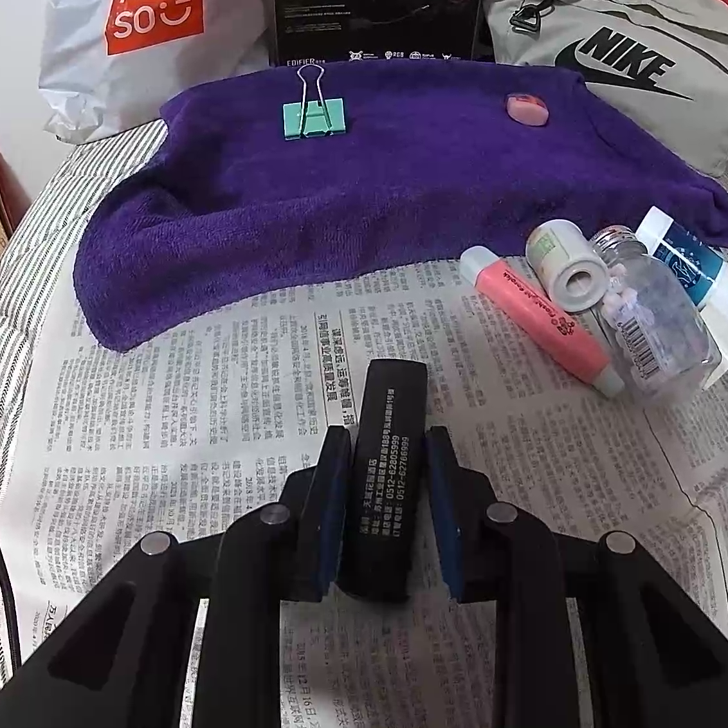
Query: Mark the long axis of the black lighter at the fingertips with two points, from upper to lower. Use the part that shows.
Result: (399, 359) and (373, 601)
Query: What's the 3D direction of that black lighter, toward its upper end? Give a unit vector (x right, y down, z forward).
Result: x=0.13, y=-0.85, z=0.51
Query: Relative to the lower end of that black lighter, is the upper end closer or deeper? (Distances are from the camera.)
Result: deeper
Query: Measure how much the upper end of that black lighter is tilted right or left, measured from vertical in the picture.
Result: 6 deg right
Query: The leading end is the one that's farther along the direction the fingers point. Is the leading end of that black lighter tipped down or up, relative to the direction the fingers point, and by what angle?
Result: 40 deg up
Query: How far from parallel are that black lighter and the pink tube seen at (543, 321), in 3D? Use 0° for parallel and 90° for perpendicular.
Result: 44 deg
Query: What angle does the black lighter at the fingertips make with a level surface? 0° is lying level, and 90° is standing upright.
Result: 1 deg
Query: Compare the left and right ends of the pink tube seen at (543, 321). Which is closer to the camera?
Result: the right end
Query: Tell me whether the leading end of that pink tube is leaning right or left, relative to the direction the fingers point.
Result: left
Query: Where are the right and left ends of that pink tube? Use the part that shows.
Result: (618, 393) and (463, 252)
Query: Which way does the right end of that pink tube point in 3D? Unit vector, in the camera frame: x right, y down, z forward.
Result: x=0.59, y=0.69, z=-0.41
